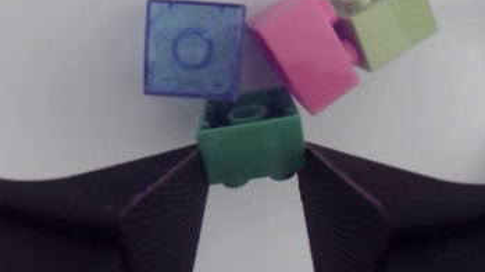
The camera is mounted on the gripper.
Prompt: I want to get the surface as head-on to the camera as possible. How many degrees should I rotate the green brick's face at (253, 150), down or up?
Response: turn it up by 26 degrees

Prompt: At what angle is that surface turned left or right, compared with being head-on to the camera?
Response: right by 4 degrees

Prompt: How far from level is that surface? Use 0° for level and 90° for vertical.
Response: 6 degrees

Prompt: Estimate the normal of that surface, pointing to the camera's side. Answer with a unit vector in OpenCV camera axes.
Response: (0.02, 0.39, -0.92)

